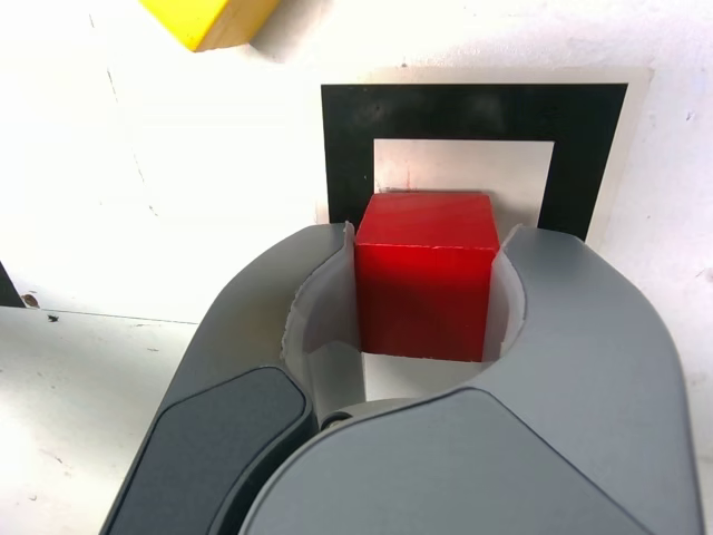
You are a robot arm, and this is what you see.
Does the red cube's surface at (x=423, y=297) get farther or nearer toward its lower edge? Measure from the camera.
farther

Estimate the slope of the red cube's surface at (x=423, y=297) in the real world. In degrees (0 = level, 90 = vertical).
8°

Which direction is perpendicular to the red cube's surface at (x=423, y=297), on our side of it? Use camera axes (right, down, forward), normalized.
[-0.21, 0.39, -0.90]

